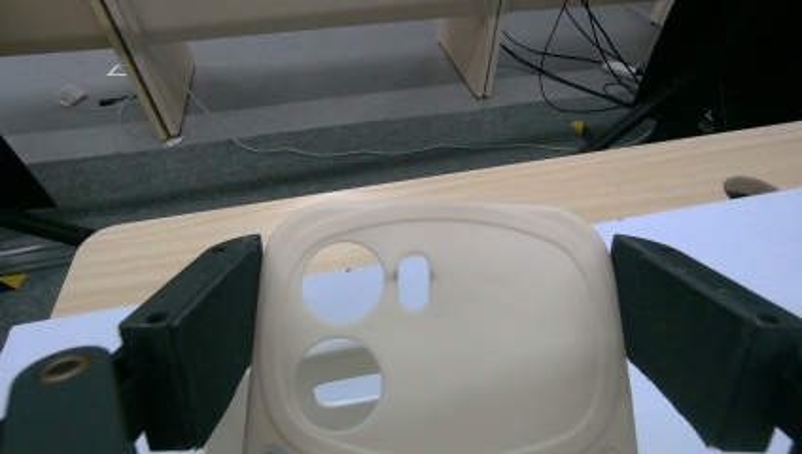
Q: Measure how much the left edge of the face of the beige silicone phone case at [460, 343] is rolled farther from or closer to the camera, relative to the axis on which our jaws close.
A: 0°
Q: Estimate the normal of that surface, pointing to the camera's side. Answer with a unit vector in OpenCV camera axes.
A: [0.00, -0.13, -0.99]
